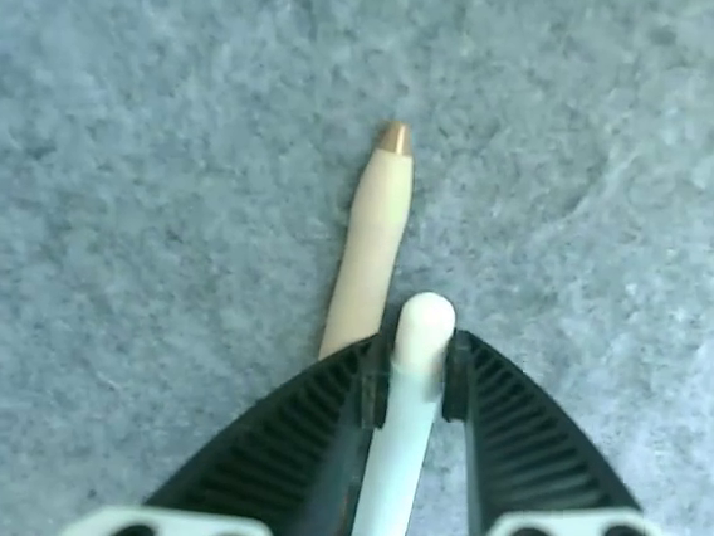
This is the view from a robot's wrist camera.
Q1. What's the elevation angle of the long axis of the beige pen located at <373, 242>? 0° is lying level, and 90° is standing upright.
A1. 0 degrees.

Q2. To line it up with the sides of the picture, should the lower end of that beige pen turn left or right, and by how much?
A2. Turn it right by 14 degrees.

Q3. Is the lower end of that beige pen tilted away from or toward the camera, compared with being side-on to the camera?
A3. Away.

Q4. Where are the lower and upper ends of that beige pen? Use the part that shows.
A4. <342, 363> and <403, 122>

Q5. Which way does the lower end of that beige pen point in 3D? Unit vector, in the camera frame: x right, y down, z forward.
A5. [-0.22, 0.90, 0.37]

